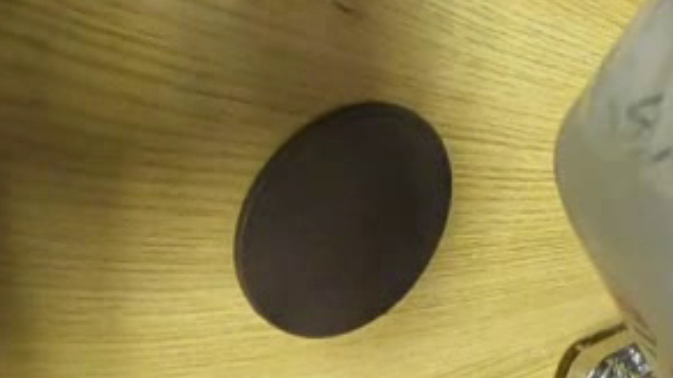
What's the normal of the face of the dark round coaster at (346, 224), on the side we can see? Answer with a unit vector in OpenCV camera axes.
[0.56, 0.42, -0.71]
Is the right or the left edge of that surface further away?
Right.
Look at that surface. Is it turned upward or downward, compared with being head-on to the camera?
Down.
